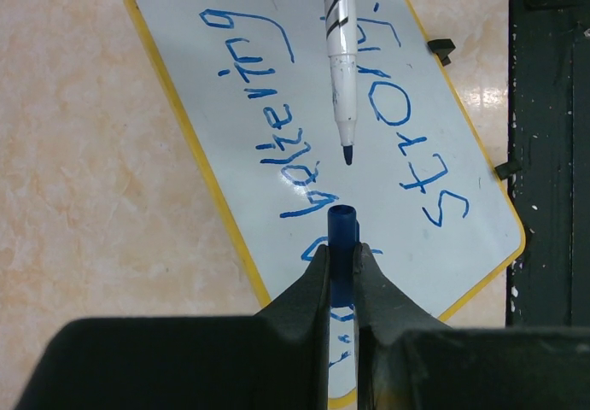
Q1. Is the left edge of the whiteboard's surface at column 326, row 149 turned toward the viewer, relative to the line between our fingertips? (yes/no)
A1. yes

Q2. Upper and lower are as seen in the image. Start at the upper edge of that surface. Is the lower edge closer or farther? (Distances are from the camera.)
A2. closer

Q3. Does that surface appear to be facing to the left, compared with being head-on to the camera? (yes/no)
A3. no

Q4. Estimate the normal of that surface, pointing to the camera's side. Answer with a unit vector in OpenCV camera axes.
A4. x=0.41, y=-0.30, z=-0.86

